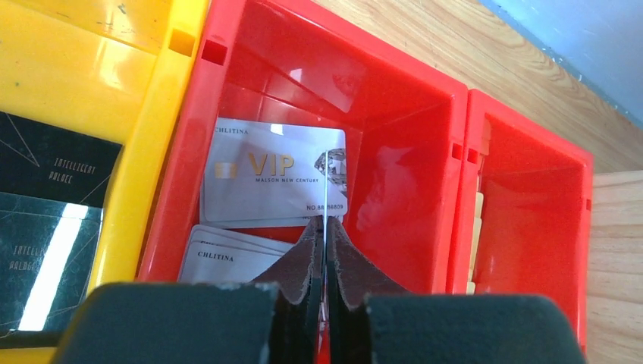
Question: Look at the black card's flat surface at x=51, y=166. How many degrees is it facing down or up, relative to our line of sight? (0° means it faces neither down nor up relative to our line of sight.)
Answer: up by 9°

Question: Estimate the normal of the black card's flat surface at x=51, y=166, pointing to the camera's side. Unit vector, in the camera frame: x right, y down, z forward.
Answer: [0.45, -0.12, -0.88]

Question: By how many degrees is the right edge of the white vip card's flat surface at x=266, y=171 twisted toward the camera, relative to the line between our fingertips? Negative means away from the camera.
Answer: -27

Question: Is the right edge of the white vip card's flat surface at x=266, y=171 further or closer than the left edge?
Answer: further

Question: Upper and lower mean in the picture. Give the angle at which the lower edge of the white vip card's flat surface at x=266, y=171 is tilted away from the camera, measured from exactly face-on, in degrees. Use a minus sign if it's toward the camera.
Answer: -6

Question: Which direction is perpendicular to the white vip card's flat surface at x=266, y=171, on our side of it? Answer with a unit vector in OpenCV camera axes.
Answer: [0.45, -0.08, -0.89]

